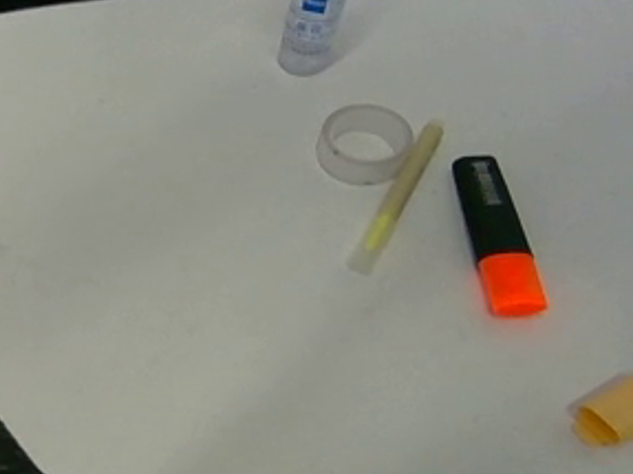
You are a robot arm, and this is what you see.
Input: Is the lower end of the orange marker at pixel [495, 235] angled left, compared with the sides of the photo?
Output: No.
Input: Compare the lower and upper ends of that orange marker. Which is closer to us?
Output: The lower end.
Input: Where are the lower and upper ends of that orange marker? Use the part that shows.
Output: [521, 316] and [469, 155]
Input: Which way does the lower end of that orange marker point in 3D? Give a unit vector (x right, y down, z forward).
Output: x=0.17, y=0.82, z=-0.54
